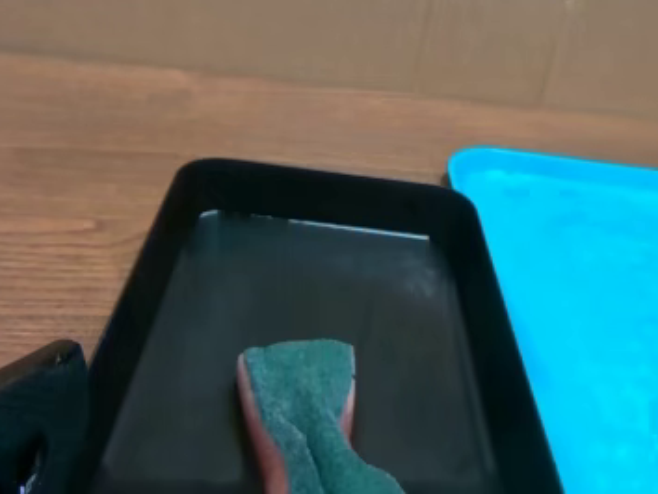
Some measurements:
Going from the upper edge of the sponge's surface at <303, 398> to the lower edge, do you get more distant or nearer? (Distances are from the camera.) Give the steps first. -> Normal (right, down, forward): x=0.20, y=-0.71, z=-0.67
Result: nearer
